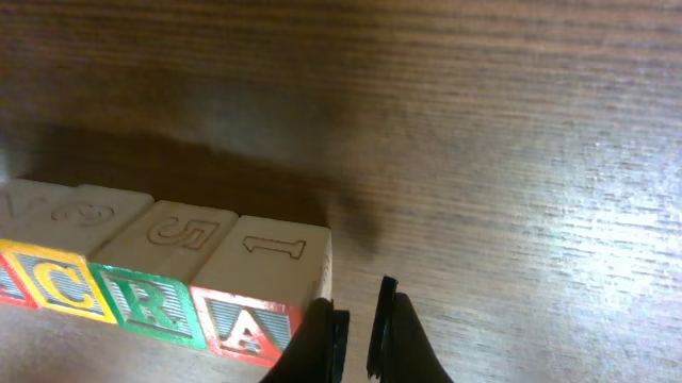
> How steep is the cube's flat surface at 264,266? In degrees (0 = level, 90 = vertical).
88 degrees
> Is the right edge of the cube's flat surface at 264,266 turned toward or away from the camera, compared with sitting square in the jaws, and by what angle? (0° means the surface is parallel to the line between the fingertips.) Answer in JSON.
{"direction": "away", "degrees": 3}
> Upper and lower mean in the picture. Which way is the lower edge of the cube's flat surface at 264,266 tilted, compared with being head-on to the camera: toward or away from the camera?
toward
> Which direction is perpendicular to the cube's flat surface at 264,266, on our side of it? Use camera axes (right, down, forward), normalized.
(0.05, -0.82, -0.57)
